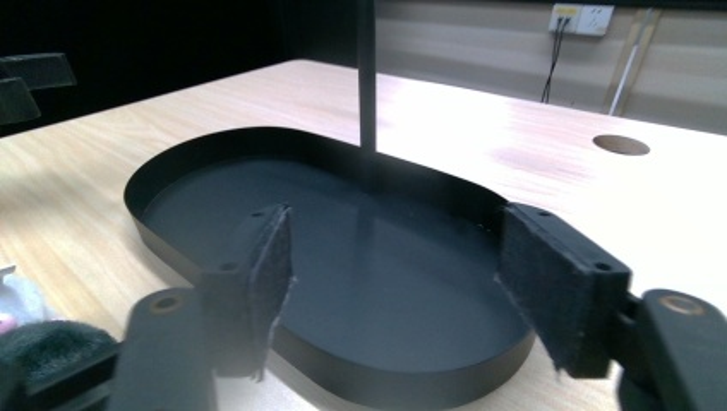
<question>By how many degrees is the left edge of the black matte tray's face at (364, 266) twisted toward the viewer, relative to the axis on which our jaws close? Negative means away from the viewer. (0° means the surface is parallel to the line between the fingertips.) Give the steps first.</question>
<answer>Normal (right, down, forward): [-0.03, -0.82, -0.57]
Line between the fingertips: [1.00, 0.01, 0.01]
Result: -2</answer>
